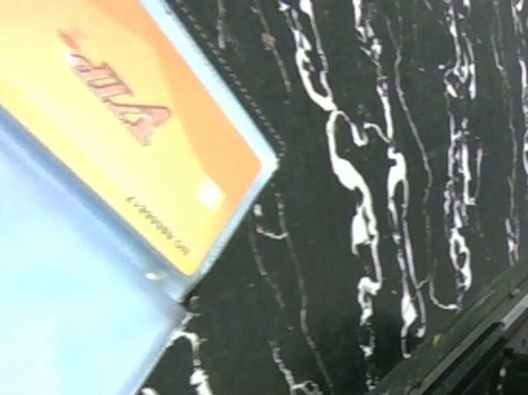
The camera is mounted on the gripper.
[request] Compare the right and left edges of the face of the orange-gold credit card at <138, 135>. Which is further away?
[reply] the right edge
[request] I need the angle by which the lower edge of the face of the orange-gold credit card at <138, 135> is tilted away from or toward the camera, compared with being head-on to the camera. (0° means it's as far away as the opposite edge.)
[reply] toward the camera by 5°
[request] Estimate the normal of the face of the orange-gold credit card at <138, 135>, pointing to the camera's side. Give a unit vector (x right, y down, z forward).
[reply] x=0.76, y=-0.02, z=-0.65
